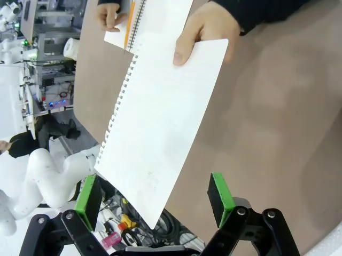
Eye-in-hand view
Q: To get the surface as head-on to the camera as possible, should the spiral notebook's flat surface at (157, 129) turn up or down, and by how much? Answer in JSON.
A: {"turn": "down", "degrees": 9}
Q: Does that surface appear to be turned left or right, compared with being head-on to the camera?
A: Left.
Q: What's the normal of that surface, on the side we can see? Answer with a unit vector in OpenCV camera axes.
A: (-0.54, -0.14, -0.83)
